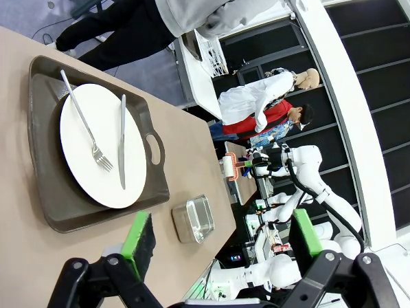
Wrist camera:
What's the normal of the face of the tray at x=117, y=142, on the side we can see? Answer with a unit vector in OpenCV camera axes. [0.88, -0.28, -0.38]
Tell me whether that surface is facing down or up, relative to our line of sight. Up.
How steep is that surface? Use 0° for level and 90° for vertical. 5 degrees.
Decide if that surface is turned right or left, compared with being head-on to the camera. Right.
